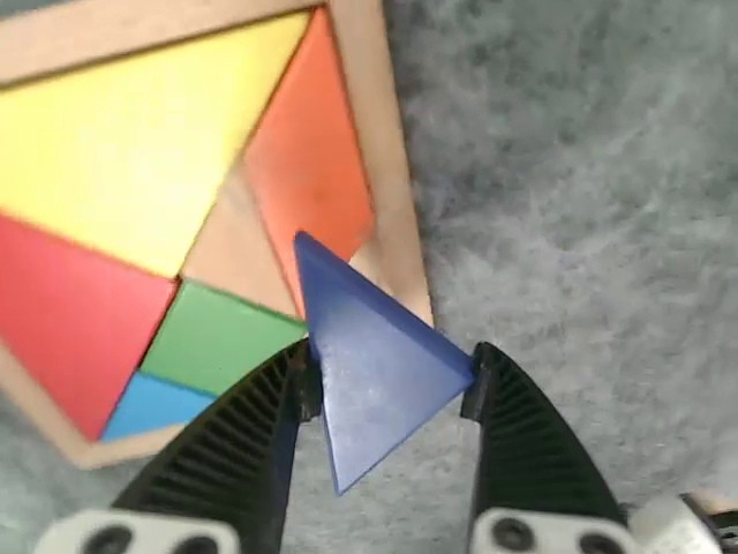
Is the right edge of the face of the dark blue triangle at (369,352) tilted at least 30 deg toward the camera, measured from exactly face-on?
No.

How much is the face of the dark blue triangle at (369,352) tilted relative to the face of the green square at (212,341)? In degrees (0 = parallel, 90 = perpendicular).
18 deg.

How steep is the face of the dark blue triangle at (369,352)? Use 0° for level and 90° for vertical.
20 deg.

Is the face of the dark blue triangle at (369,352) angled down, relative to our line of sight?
Yes.

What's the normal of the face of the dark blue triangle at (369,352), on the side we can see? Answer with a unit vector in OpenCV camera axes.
[-0.21, 0.45, -0.87]

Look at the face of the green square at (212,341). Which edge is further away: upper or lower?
Lower.

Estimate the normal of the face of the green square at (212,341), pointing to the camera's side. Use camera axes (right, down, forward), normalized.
[0.08, 0.57, -0.82]

